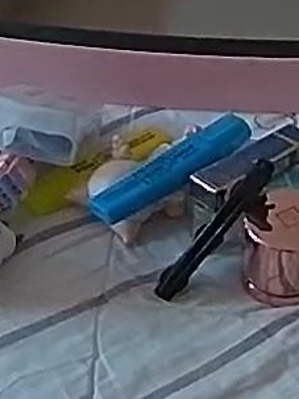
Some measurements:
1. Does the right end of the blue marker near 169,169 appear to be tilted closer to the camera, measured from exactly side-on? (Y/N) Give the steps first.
Ends: right 243,120; left 94,216
Axis, left to right (right, down, forward): [0.76, -0.54, 0.36]
Result: N
